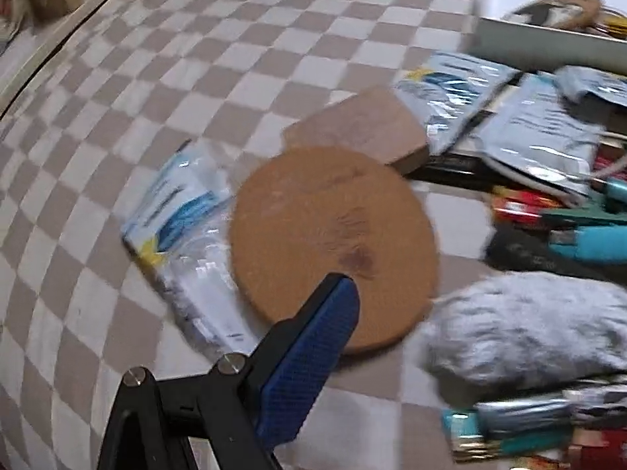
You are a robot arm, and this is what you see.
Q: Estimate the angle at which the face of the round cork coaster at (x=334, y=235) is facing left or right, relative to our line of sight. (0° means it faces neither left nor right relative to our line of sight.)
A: Right by 7°
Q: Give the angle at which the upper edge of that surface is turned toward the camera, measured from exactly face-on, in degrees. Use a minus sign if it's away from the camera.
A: -25
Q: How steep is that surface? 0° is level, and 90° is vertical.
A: 23°
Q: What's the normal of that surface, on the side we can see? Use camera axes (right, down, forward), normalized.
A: x=0.07, y=-0.42, z=-0.90
